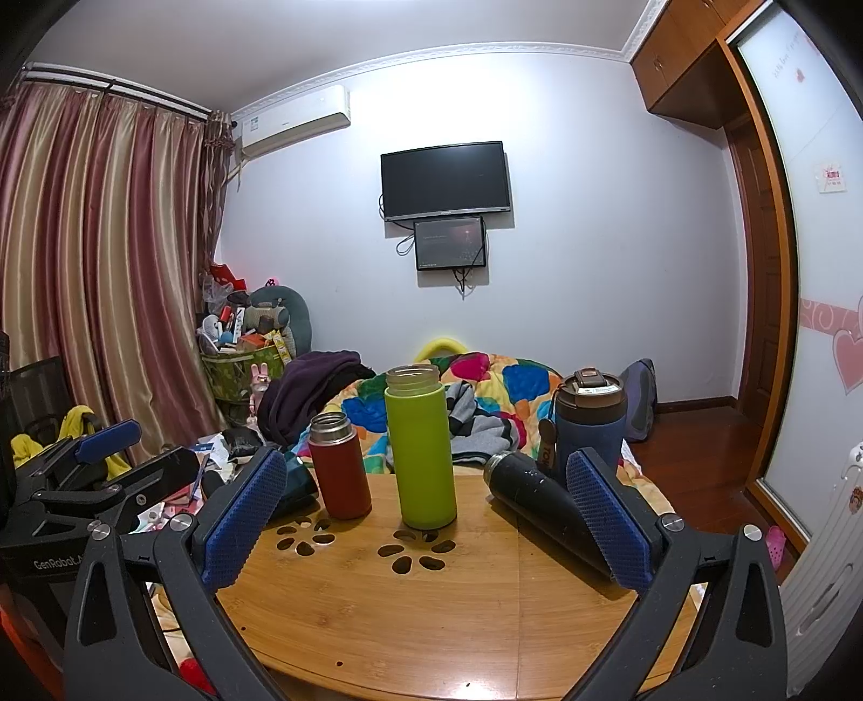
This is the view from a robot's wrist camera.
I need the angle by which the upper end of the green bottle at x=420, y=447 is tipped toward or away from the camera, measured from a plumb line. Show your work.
Ends: upper x=410, y=365; lower x=430, y=529
Axis, lower to upper (right, down, forward): (-0.11, -0.98, -0.15)
Up: (-0.09, -0.98, -0.18)
Result: 1° away

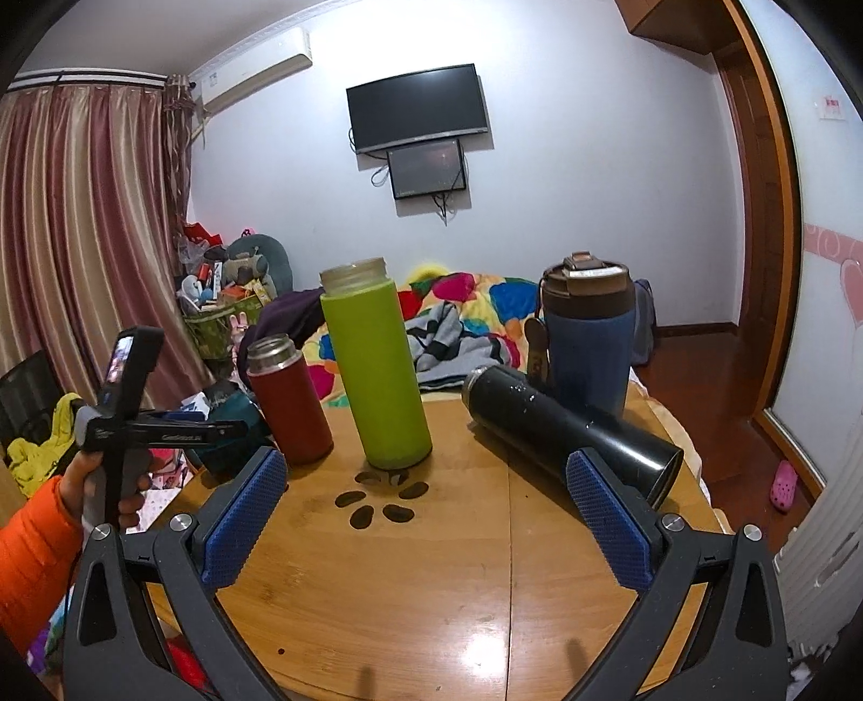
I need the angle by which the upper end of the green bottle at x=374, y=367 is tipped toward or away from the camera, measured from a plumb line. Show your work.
Ends: upper x=353, y=262; lower x=398, y=470
Axis, lower to upper (right, down, forward): (-0.14, -0.93, -0.34)
Up: (-0.16, -0.92, -0.37)
Result: 1° away

